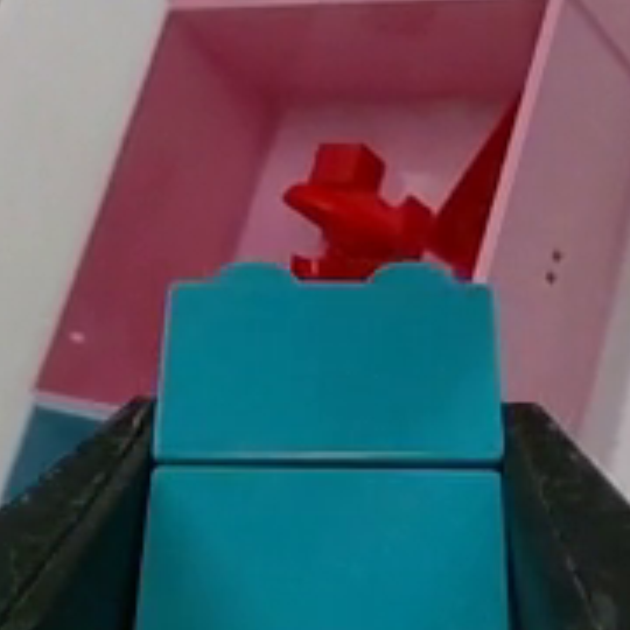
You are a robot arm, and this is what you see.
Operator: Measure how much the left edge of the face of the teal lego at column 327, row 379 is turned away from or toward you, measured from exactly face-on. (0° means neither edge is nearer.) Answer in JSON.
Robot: {"direction": "away", "degrees": 1}
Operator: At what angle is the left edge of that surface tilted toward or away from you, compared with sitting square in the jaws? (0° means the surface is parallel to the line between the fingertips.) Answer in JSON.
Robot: {"direction": "toward", "degrees": 1}
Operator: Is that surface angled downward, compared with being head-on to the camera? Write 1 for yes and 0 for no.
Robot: 0
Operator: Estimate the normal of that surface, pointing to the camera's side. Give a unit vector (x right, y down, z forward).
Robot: (-0.03, -0.50, -0.87)
